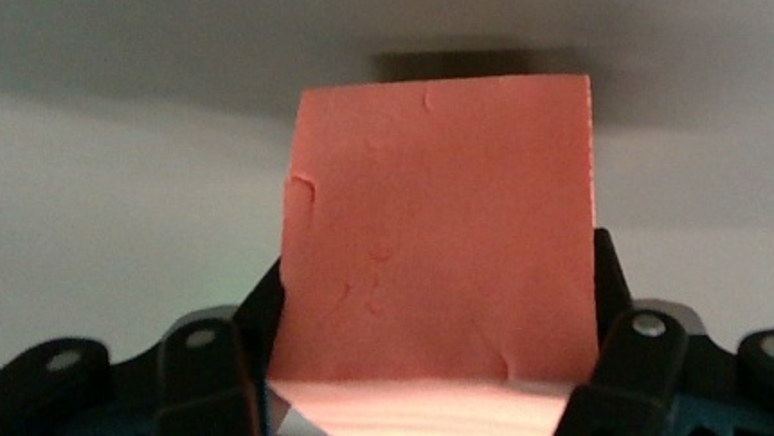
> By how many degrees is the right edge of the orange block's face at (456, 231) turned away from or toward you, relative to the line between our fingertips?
toward by 6°
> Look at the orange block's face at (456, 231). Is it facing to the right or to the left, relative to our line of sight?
left
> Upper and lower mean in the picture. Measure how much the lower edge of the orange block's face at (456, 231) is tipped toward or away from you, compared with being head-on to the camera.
toward by 11°
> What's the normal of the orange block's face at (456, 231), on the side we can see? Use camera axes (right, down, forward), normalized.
(-0.24, -0.21, -0.95)
